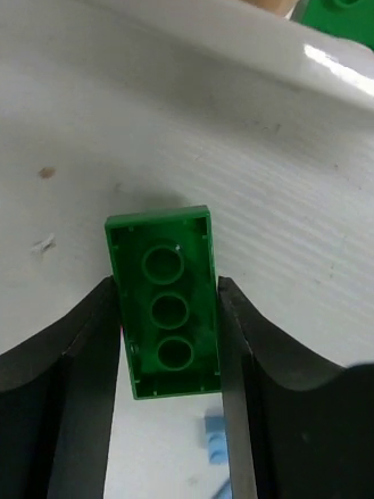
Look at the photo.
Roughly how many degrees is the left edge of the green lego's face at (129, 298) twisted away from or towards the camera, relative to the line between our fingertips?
1 degree towards
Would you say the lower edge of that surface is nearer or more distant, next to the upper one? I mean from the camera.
more distant
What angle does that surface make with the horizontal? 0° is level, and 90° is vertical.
2 degrees
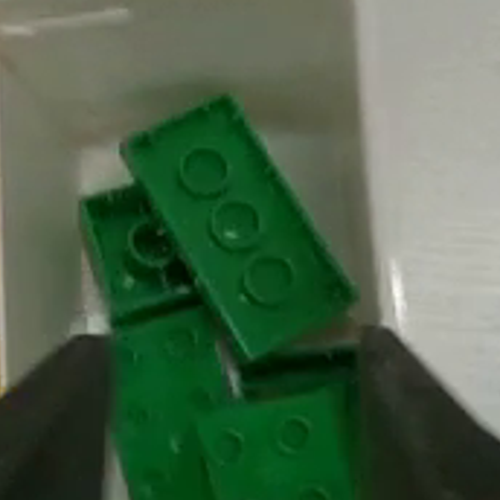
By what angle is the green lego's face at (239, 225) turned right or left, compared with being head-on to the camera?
15 degrees right
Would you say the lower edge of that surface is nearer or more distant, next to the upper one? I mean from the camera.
nearer
